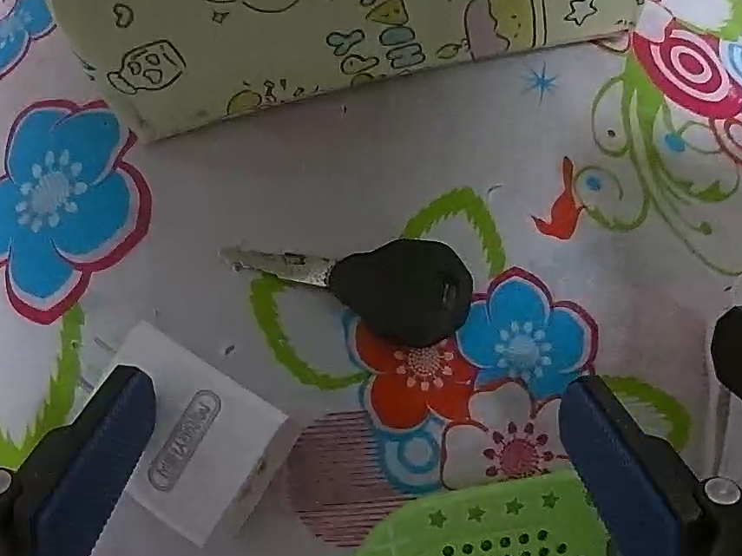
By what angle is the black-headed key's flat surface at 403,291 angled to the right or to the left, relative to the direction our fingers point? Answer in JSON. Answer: {"direction": "left", "degrees": 5}
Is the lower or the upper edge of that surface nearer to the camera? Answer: The lower edge
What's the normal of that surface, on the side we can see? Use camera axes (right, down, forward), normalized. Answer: x=-0.02, y=-0.31, z=-0.95
